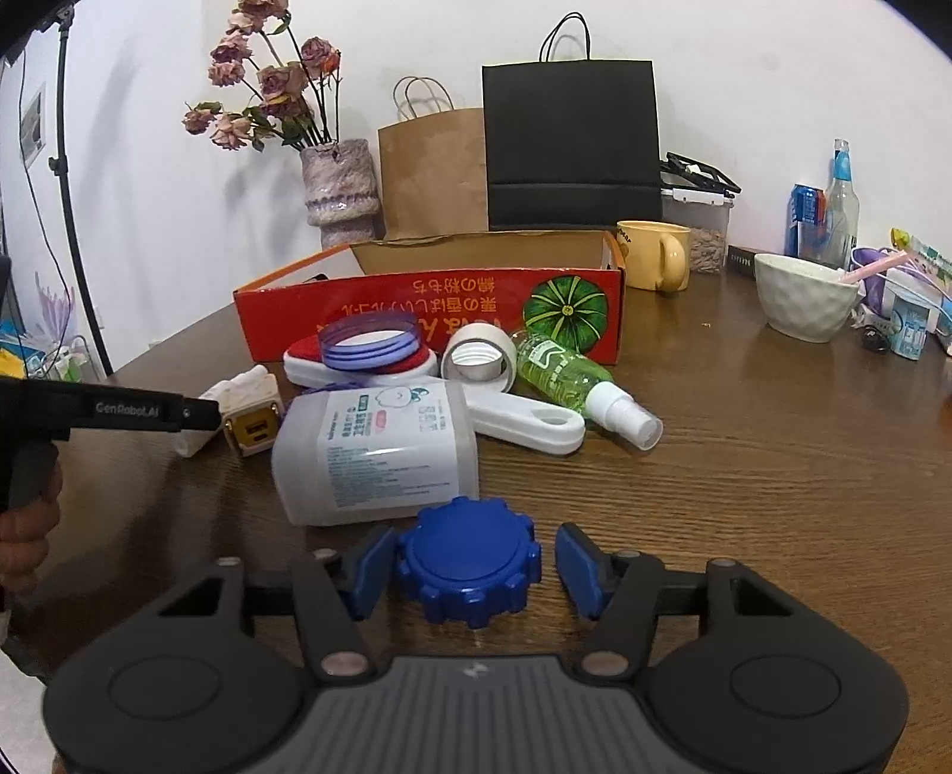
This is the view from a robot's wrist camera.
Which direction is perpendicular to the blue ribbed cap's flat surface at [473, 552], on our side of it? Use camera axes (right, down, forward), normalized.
x=-0.05, y=-0.88, z=-0.48

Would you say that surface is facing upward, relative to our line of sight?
yep

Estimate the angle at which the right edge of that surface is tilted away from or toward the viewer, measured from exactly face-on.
4° toward the viewer

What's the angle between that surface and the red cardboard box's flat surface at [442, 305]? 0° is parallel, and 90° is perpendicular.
90°

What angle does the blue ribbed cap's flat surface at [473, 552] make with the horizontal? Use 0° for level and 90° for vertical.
2°

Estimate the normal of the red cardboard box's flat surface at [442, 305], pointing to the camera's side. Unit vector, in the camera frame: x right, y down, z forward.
x=-0.21, y=0.48, z=-0.85

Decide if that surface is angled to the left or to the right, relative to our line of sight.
to the left

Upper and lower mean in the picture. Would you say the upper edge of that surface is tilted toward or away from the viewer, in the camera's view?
toward the viewer

